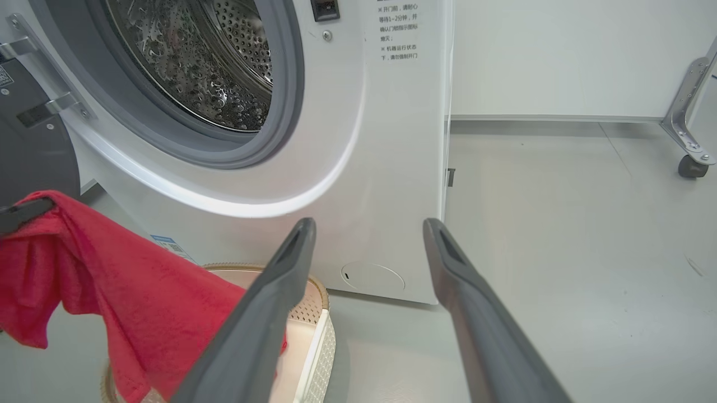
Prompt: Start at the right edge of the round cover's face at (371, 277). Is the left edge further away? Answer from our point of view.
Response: Yes

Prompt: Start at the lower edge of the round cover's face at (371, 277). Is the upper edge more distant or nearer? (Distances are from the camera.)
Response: Nearer

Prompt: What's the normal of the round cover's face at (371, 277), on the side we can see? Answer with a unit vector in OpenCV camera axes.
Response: [-0.23, 0.67, -0.71]

